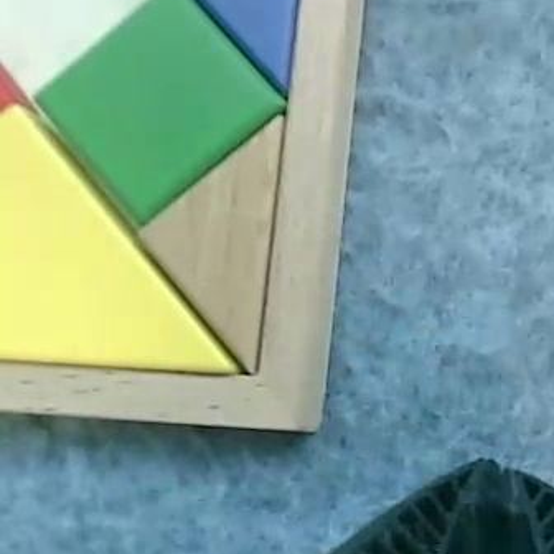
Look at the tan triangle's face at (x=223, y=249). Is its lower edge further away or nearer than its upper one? Nearer.
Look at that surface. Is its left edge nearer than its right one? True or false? False.
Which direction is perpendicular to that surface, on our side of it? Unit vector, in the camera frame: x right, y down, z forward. (-0.35, -0.20, -0.92)
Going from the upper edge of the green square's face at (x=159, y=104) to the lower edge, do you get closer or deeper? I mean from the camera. Closer.
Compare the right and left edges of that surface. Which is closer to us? The right edge.
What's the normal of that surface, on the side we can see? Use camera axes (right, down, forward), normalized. (-0.37, -0.21, -0.91)
